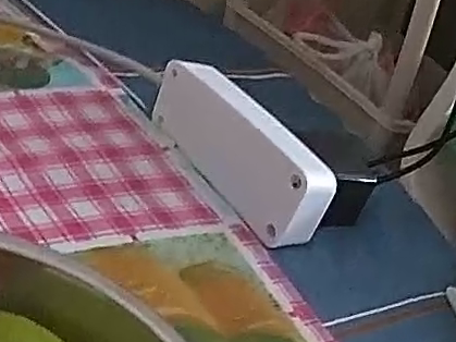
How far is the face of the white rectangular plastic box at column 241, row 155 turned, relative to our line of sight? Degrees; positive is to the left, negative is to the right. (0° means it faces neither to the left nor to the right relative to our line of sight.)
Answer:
40
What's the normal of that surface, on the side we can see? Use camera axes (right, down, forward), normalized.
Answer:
(-0.66, 0.01, -0.75)
